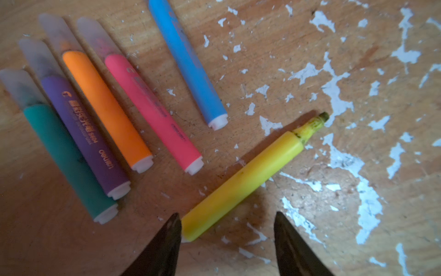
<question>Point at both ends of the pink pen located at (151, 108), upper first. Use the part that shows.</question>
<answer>(82, 17) and (198, 170)</answer>
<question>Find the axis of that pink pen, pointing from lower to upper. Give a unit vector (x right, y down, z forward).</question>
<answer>[-0.65, -0.76, 0.09]</answer>
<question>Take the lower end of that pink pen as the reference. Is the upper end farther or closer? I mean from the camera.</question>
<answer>farther</answer>
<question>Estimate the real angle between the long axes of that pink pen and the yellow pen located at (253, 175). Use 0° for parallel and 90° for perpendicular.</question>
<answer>87°</answer>
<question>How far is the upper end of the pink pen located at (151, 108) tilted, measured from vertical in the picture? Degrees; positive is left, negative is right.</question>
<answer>37</answer>
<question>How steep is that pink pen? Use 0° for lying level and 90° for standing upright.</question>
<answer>1°</answer>
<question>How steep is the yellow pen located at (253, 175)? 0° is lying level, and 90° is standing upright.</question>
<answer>1°</answer>
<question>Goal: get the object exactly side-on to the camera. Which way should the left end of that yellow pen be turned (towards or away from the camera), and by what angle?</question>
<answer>turn it towards the camera by 5°</answer>
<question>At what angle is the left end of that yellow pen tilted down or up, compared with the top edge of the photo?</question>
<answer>down by 39°</answer>
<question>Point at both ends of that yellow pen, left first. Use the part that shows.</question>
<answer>(179, 236) and (328, 114)</answer>
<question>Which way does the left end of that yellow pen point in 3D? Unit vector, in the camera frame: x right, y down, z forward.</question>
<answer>[-0.78, 0.62, 0.09]</answer>
